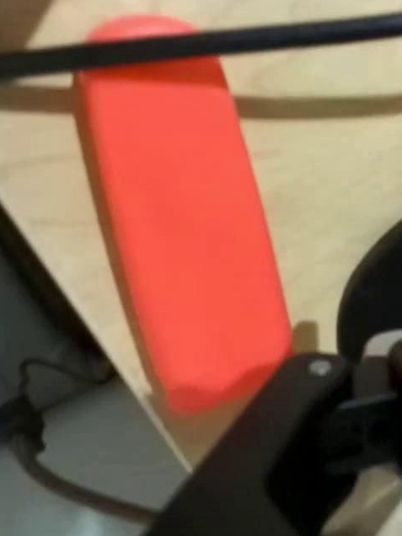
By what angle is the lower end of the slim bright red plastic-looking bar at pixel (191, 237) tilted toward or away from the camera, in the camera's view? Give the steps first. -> Ends: lower (228, 402); upper (152, 62)
Axis, upper to lower (right, down, forward): (0.19, 0.91, 0.36)
Result: 20° away from the camera
